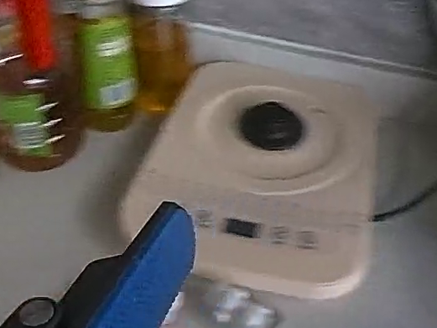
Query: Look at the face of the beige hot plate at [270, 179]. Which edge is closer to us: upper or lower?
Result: lower
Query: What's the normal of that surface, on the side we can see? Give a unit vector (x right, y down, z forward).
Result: (0.01, -0.71, -0.70)
